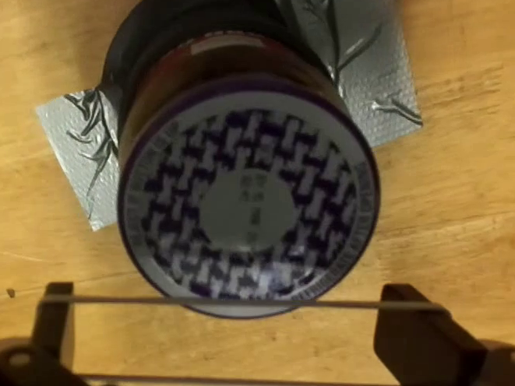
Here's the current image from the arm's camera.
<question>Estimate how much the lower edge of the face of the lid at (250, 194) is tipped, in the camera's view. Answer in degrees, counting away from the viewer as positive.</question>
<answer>23</answer>
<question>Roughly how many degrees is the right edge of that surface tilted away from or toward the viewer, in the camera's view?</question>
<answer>7 degrees away from the viewer</answer>
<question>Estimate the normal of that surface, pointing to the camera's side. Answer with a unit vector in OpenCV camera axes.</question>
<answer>(0.12, 0.38, -0.92)</answer>
